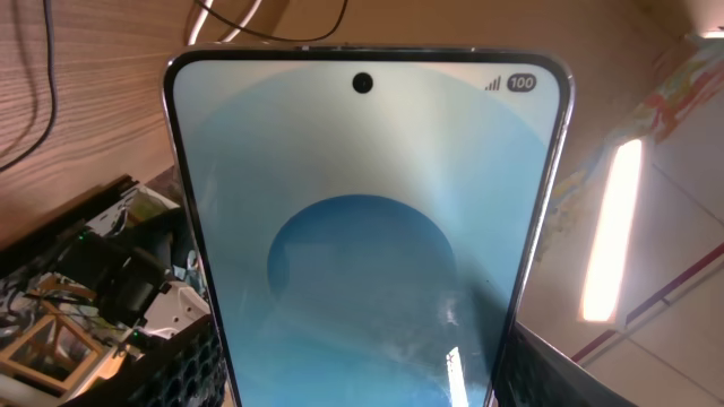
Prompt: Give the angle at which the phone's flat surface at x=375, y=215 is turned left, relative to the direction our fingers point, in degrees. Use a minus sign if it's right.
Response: 1

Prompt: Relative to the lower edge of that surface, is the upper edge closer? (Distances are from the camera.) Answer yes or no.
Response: Yes

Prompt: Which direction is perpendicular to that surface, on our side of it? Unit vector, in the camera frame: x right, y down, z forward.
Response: x=-0.02, y=0.42, z=-0.91

